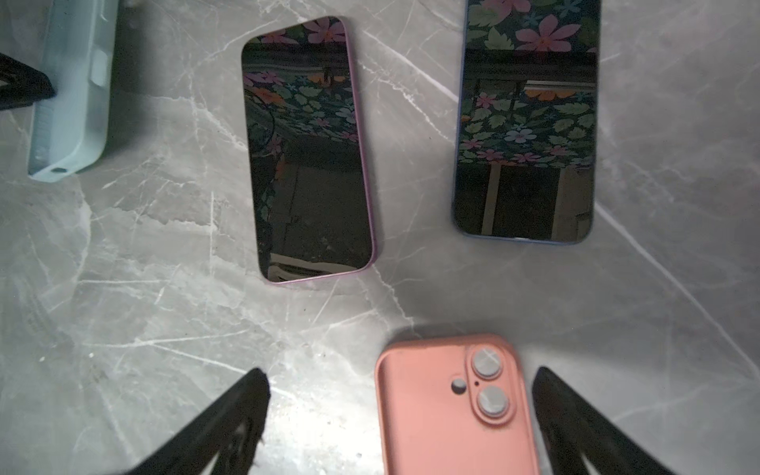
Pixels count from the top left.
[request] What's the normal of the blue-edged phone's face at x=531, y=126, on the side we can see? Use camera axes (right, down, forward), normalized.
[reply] (-0.19, -0.05, -0.98)
